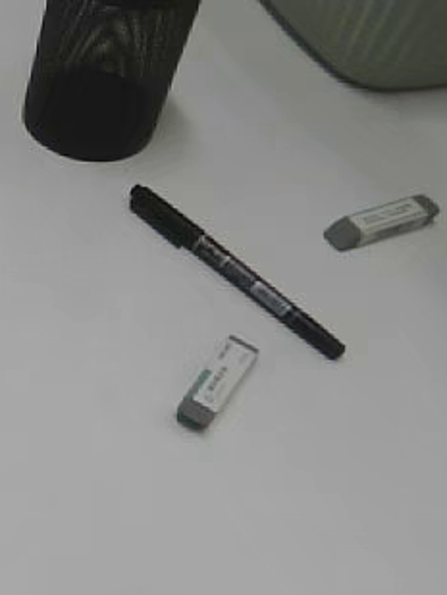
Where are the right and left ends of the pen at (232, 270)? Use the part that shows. (340, 354) and (131, 190)
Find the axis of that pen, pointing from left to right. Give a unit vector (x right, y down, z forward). [0.73, 0.63, -0.26]
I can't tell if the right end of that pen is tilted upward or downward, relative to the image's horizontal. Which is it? down
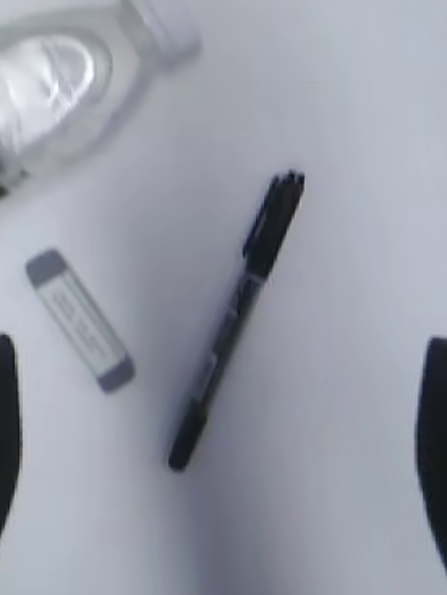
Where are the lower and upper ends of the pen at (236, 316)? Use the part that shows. (173, 470) and (295, 172)
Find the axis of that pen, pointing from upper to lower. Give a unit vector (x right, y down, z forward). [-0.38, 0.91, 0.15]
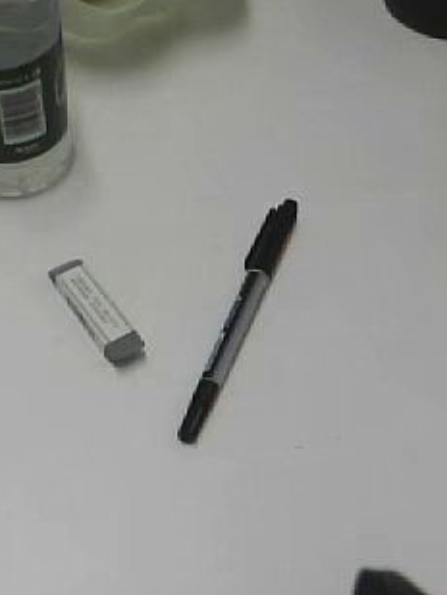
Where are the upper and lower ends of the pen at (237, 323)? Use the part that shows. (290, 199) and (185, 443)
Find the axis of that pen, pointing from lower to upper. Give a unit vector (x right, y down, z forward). [0.32, -0.73, 0.60]
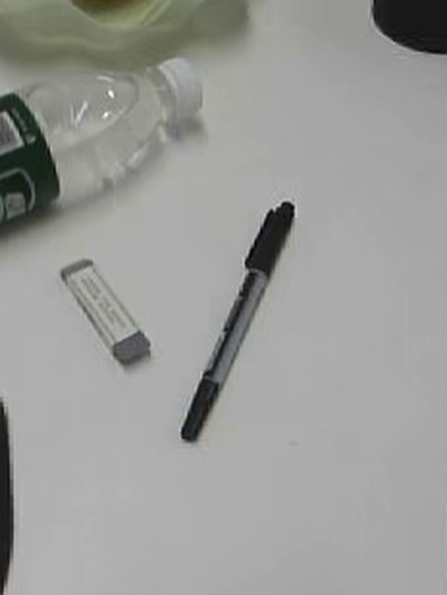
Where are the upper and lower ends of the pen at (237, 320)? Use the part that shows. (287, 201) and (187, 441)
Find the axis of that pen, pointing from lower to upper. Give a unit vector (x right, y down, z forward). [0.34, -0.77, 0.54]
